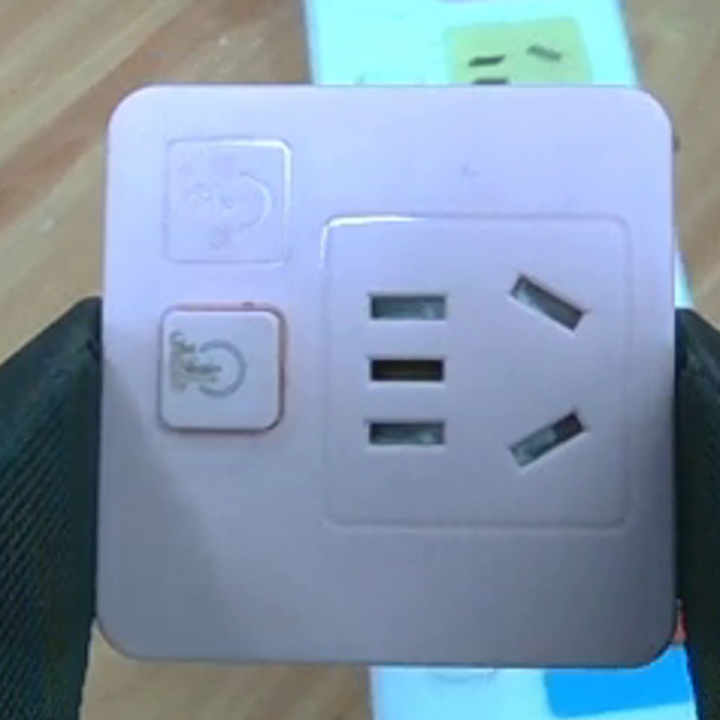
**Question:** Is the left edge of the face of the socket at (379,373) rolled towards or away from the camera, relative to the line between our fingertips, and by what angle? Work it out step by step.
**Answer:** Normal (right, down, forward): x=-0.03, y=-0.11, z=-0.99
Line between the fingertips: x=1.00, y=0.02, z=-0.04
Result: 0°

